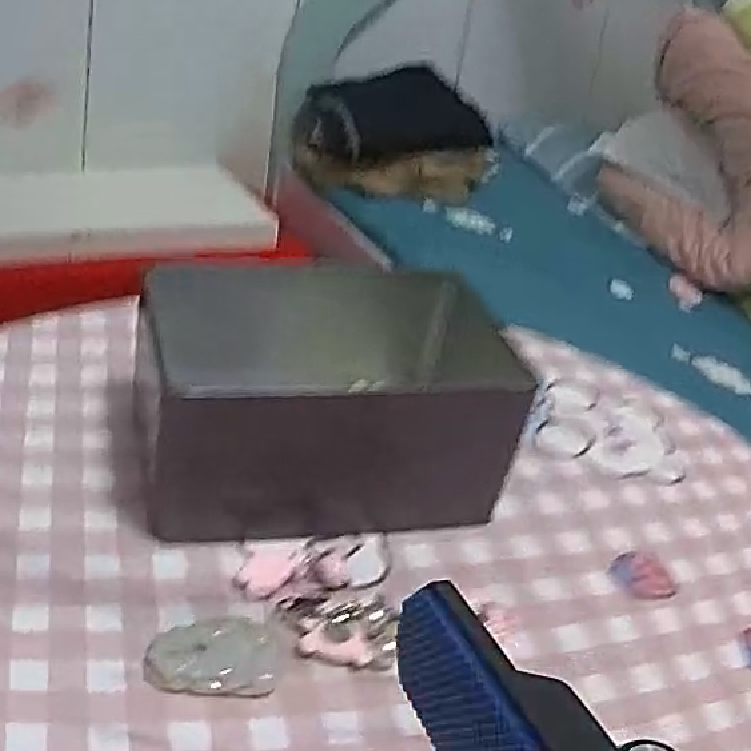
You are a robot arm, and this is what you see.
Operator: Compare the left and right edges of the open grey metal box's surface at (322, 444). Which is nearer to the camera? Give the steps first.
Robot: Normal (right, down, forward): [0.31, 0.55, -0.77]
Result: the left edge
